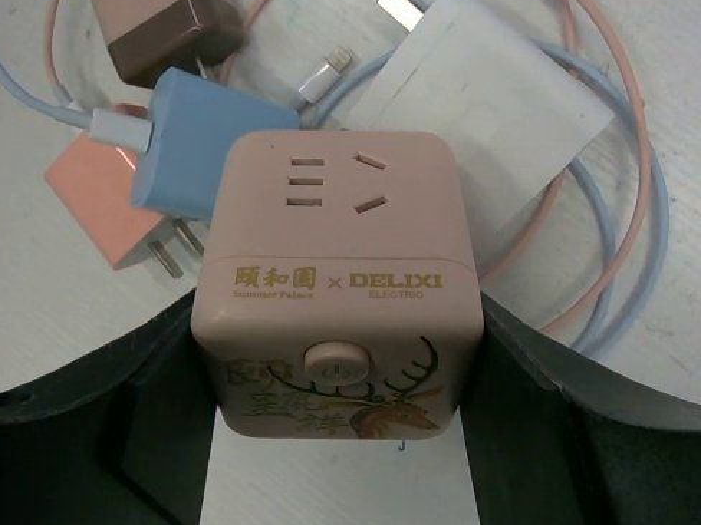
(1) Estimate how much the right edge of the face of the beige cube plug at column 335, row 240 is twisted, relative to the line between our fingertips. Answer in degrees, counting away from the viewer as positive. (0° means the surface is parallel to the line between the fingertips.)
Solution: -1
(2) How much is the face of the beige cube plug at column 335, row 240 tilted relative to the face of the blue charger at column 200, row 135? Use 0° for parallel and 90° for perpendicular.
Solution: 38°
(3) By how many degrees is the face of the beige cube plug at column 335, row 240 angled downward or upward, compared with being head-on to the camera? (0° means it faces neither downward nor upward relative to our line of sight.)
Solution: Upward by 38°
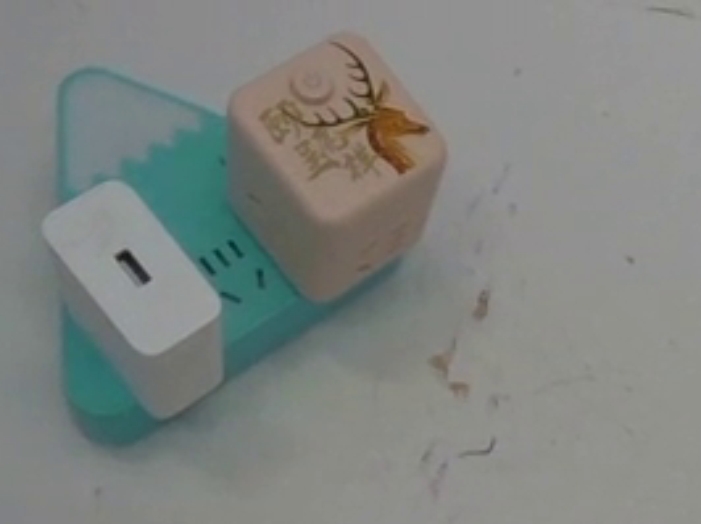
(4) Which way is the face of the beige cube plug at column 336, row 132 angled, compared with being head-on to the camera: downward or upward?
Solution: Upward
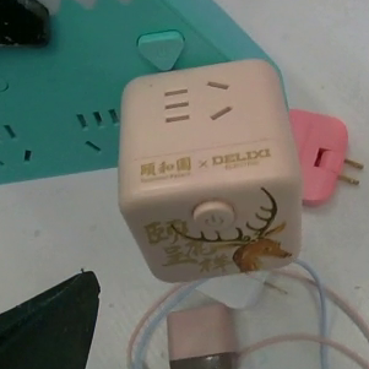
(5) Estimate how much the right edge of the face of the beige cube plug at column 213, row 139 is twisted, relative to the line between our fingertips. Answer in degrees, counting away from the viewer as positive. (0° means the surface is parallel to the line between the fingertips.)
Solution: -5
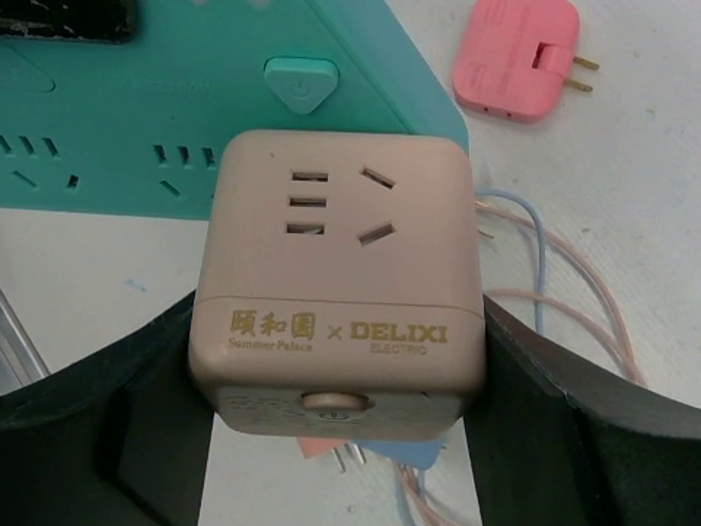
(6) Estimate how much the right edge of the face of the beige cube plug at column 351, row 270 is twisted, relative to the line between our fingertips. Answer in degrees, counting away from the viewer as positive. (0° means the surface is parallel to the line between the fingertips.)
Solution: 1
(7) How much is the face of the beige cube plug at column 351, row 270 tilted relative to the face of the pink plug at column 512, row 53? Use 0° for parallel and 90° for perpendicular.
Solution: 30°
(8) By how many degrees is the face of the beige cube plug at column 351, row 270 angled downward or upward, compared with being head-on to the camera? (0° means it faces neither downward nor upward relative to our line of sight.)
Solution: Upward by 26°
